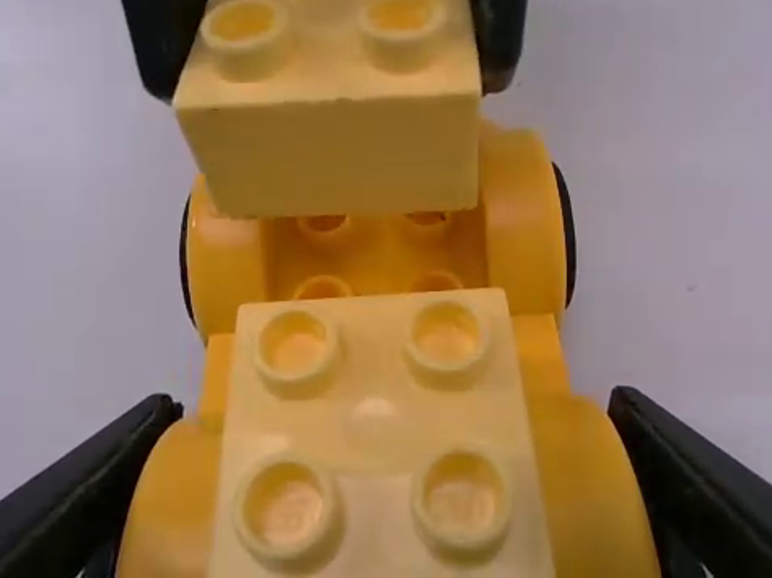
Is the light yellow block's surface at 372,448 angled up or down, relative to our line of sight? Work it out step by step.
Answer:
Normal (right, down, forward): (-0.06, -0.52, -0.85)
Result: Up
